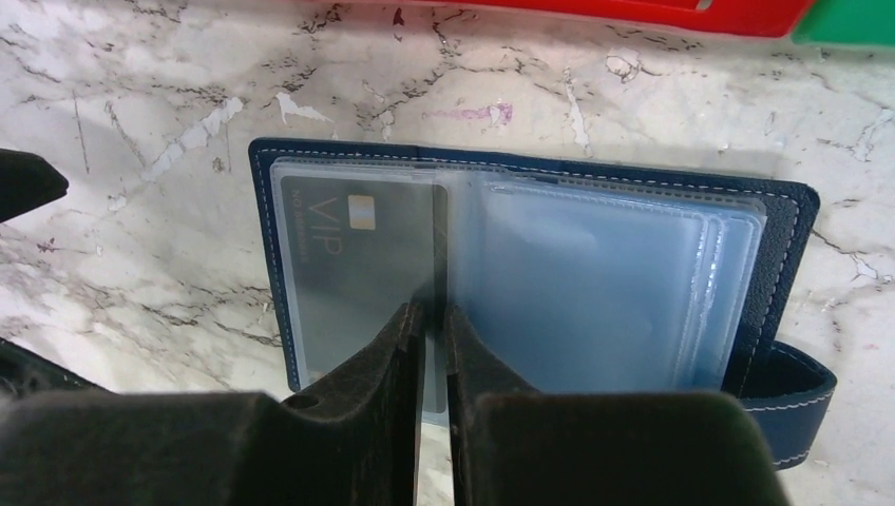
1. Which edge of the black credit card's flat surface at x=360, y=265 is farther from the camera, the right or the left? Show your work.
Normal (right, down, forward): [-0.29, 0.36, -0.89]
Result: left
